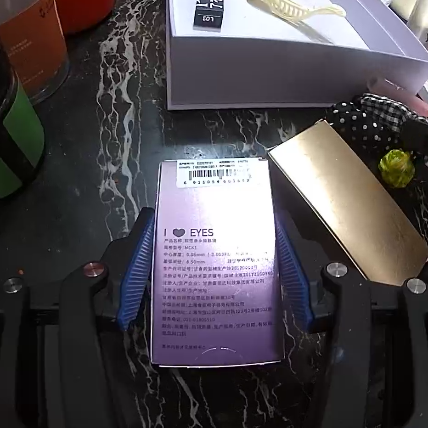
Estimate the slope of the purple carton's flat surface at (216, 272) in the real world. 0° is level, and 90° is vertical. 6 deg
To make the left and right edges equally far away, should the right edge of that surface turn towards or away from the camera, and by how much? Turn it towards the camera by 1 deg
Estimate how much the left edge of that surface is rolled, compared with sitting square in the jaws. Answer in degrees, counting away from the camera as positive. 1
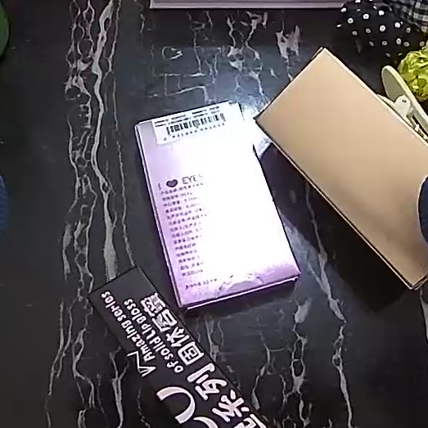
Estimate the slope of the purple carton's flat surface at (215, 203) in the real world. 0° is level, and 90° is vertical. 0 deg
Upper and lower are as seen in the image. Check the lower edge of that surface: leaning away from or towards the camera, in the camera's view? Towards
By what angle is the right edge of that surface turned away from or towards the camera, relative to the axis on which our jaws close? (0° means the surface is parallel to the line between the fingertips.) Towards by 1 deg
